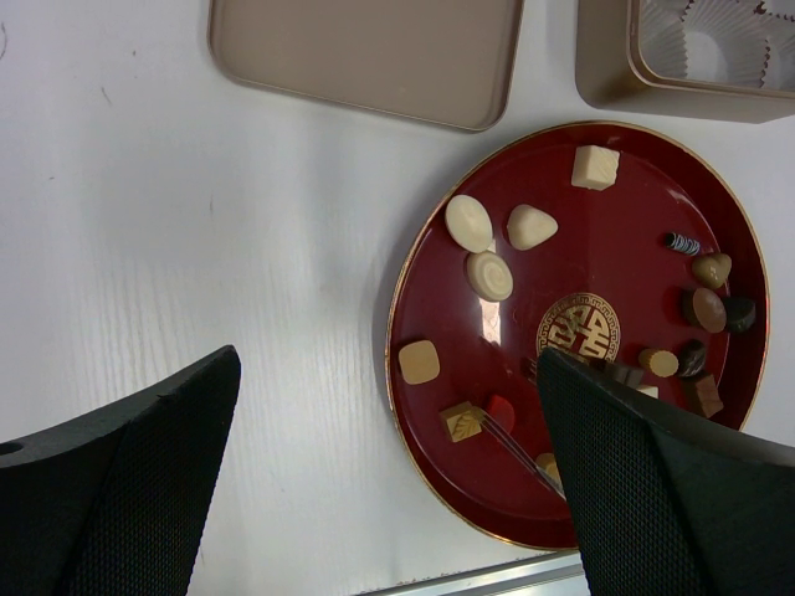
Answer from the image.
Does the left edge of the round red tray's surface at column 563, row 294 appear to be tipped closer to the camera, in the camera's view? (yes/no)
yes
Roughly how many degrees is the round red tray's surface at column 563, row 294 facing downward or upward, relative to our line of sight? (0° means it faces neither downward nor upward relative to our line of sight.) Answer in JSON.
{"direction": "down", "degrees": 7}
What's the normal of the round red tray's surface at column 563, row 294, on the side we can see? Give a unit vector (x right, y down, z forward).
[0.24, 0.11, -0.96]
